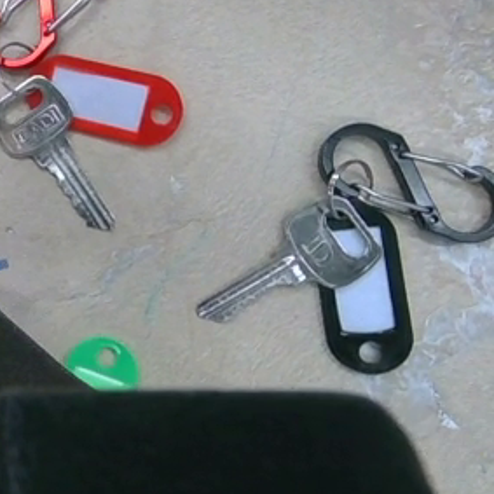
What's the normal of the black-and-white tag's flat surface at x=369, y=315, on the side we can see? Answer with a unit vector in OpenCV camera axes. x=0.10, y=-0.01, z=-0.99
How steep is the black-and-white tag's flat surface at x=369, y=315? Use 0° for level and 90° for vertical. 6 deg.
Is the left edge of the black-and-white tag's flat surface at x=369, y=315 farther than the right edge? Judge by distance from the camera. No.
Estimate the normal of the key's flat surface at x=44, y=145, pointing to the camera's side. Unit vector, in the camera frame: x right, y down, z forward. x=0.11, y=0.16, z=-0.98
